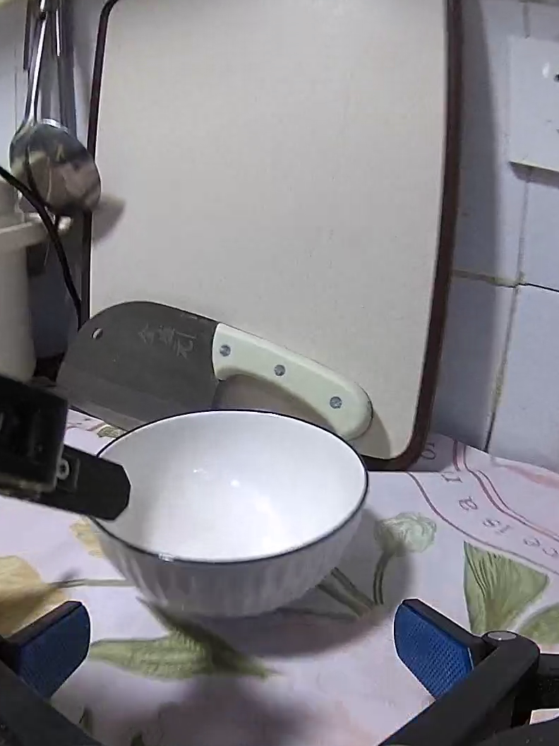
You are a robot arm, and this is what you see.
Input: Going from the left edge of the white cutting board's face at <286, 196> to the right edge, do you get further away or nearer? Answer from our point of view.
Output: Nearer
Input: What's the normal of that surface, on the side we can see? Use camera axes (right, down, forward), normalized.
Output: [-0.41, 0.15, -0.90]
